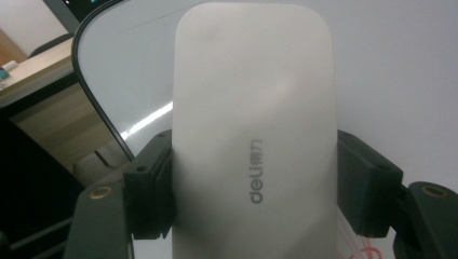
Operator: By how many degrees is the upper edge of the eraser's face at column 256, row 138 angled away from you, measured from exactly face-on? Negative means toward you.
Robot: 1
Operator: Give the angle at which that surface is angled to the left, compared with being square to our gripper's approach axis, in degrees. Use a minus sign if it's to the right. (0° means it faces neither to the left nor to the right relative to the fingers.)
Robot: -1
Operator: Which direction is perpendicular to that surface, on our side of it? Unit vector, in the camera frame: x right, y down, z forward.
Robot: [0.01, -0.05, -1.00]
